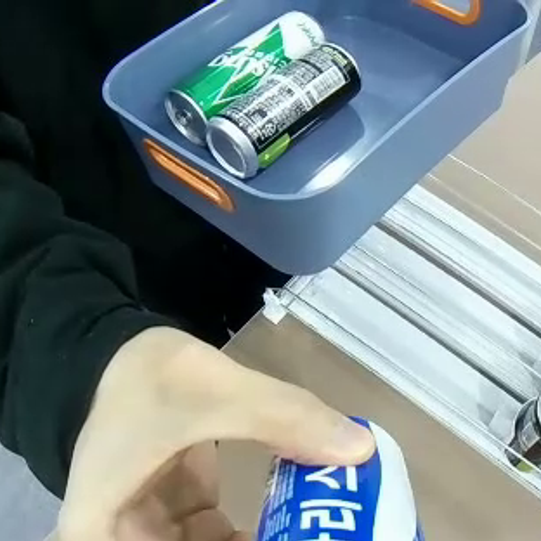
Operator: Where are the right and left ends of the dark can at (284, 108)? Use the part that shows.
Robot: (352, 57) and (218, 161)
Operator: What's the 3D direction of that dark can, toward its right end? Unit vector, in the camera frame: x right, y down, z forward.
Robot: [0.69, -0.67, 0.27]
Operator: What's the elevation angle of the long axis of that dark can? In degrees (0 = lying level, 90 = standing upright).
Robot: 1°
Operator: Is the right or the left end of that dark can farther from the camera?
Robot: Right
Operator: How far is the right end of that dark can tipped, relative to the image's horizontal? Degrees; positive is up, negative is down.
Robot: 38
